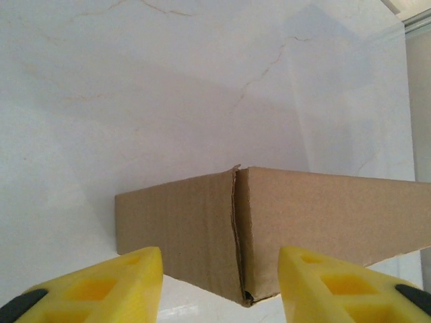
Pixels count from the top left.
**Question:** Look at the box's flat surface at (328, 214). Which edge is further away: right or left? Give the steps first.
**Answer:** Normal (right, down, forward): (0.61, -0.16, -0.78)
Result: right

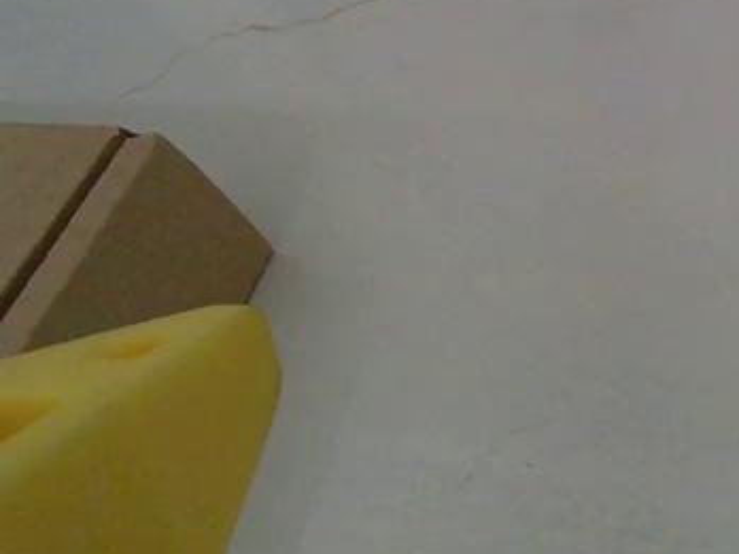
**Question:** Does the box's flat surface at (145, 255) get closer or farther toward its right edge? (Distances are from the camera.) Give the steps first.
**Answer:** Normal (right, down, forward): (0.83, 0.11, -0.54)
Result: farther

